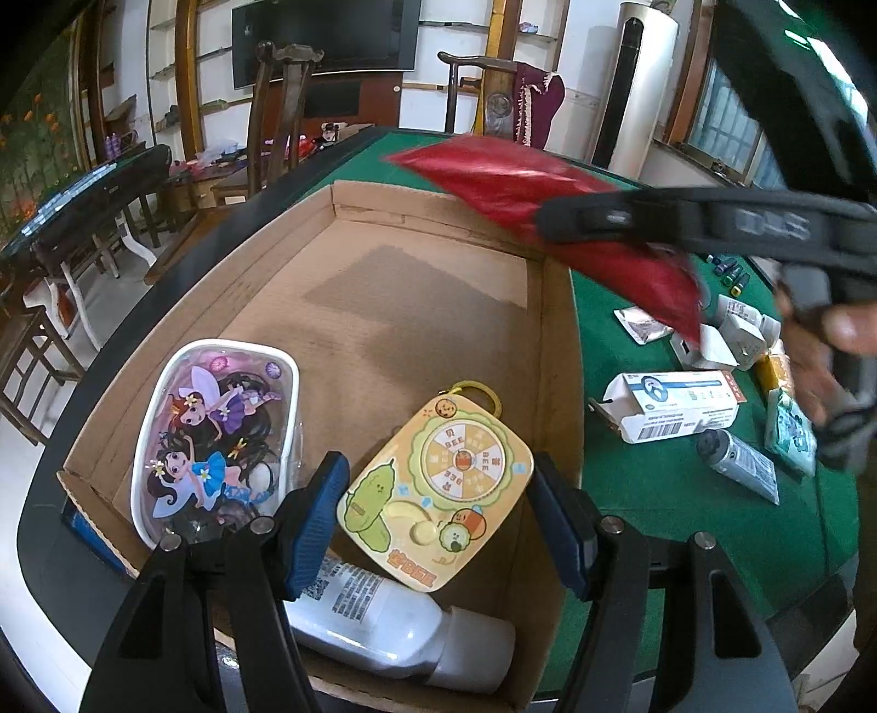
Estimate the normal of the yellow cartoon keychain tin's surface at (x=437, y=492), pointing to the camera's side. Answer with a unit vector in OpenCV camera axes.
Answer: x=0.01, y=-0.54, z=-0.84
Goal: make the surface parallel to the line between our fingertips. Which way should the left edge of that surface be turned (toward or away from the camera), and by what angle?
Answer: turn it toward the camera by 1°
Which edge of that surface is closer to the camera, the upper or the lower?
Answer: lower
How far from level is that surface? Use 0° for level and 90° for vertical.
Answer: 11°
